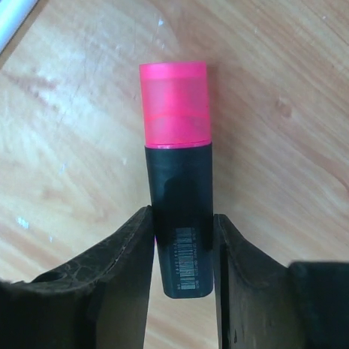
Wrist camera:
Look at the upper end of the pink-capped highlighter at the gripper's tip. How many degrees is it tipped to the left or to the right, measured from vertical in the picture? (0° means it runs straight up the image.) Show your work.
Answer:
Ends: upper (x=174, y=62); lower (x=186, y=298)
Result: To the left by 3°.
